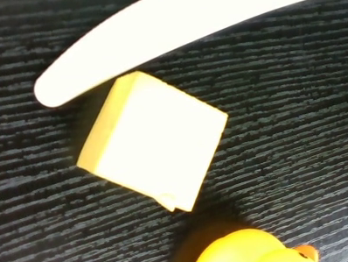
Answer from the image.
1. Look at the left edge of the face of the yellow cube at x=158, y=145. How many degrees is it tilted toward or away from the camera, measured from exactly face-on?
toward by 17 deg
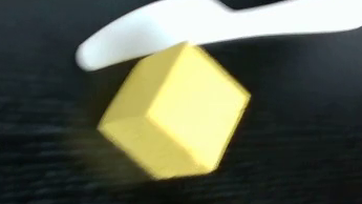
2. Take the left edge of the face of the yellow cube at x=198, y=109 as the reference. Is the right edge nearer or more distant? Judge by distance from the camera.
more distant
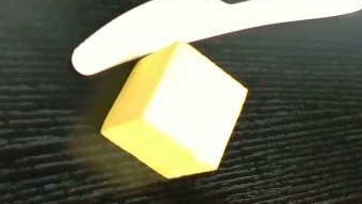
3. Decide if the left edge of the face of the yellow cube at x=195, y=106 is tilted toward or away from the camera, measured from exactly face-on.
toward
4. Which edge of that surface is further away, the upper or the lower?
upper
